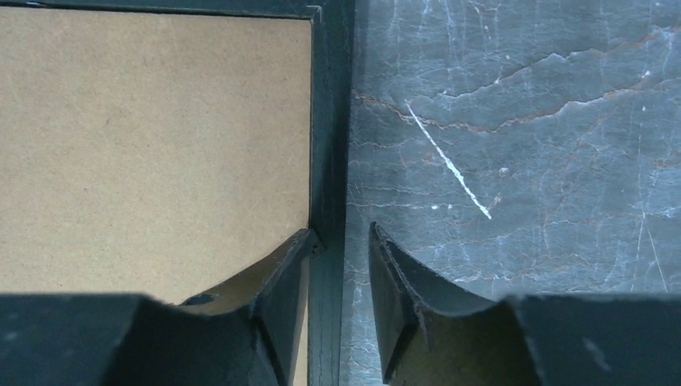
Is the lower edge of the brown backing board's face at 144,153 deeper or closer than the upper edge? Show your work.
Normal (right, down, forward): (0.01, 0.32, -0.95)
Result: Deeper
